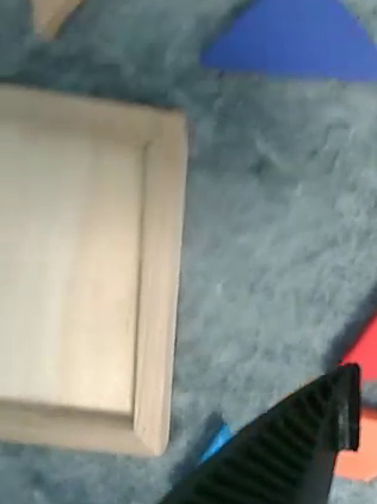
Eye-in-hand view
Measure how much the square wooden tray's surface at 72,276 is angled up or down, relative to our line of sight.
Down by 12 degrees
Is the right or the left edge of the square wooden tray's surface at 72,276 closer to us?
Right
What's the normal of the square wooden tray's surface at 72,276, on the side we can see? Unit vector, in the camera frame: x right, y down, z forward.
(-0.31, 0.14, -0.94)
